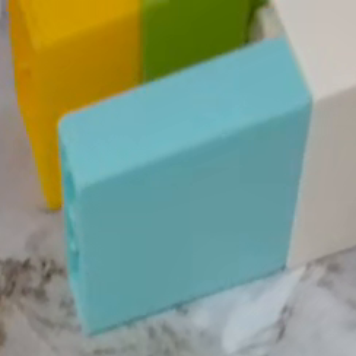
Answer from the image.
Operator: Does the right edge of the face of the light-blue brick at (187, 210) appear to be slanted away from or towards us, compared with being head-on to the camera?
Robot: Away
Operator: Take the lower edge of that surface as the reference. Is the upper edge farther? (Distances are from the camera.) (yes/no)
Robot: No
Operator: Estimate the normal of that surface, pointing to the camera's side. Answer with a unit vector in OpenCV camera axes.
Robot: (0.30, 0.62, -0.73)
